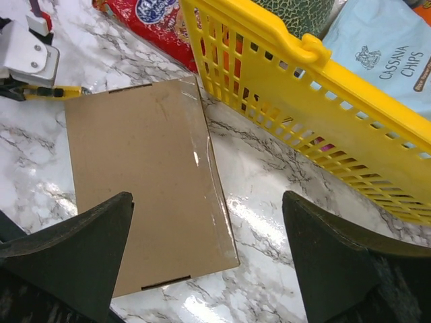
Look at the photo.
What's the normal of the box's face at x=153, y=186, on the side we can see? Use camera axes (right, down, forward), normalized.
(0.04, -0.20, -0.98)

